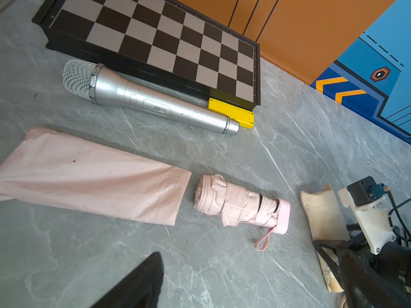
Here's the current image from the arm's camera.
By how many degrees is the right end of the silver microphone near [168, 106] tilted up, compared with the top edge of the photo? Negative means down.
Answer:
-18
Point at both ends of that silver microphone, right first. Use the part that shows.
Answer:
[238, 129] and [63, 73]
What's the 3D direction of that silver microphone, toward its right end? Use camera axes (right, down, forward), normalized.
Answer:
[0.95, 0.20, 0.25]
